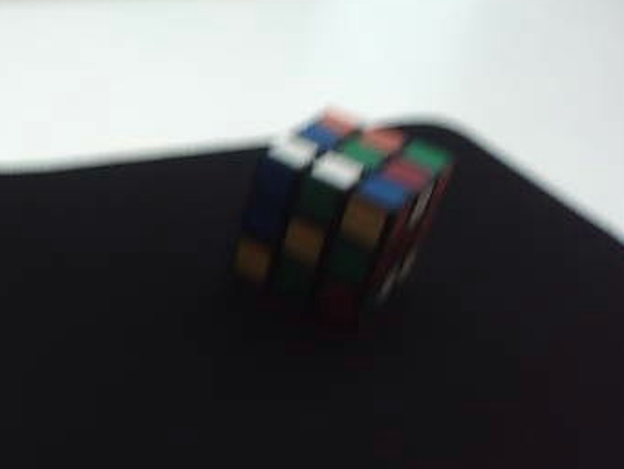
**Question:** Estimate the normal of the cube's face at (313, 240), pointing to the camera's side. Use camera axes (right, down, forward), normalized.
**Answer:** (-0.42, 0.39, -0.82)

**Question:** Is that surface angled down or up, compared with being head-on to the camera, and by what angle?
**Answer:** 26° down

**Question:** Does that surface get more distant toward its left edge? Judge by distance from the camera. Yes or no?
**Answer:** yes

